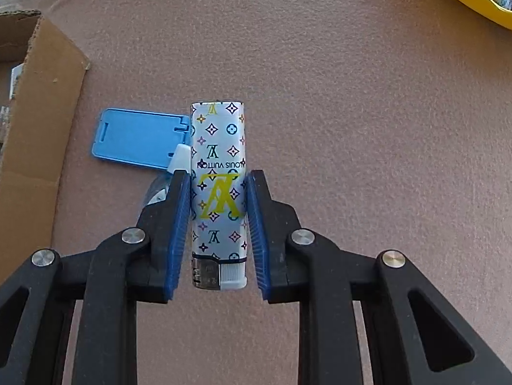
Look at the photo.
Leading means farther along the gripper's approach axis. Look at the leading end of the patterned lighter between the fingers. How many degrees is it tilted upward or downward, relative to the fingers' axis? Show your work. Ends: upper (217, 101); lower (219, 290)
Axis, lower to upper (right, down, forward): [-0.02, -1.00, -0.03]
Fingers: [-0.12, -0.53, 0.84]
Result: up by 60°
